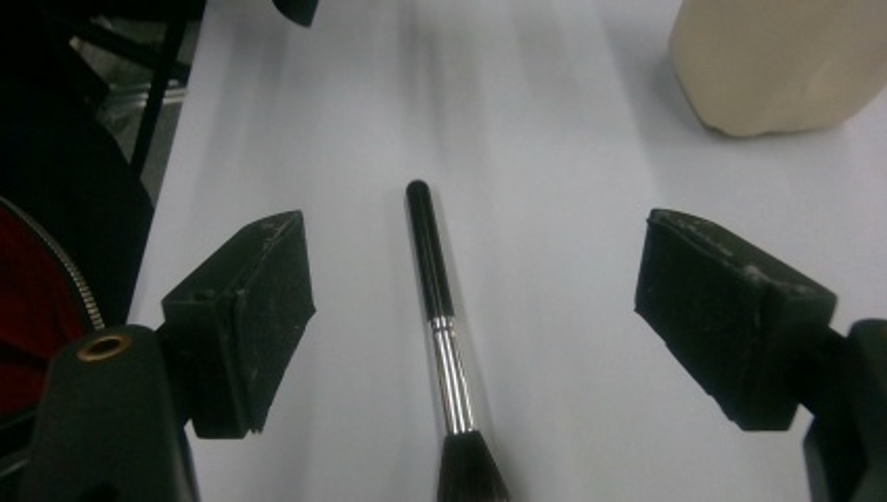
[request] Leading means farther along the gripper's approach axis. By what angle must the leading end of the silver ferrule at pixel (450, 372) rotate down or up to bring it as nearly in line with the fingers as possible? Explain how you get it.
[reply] Ends: upper (440, 316); lower (461, 432)
Axis, lower to upper (right, down, forward): x=-0.17, y=-0.86, z=0.48
Fingers: x=-0.01, y=-0.31, z=0.95
Result: Turn it down by 43 deg
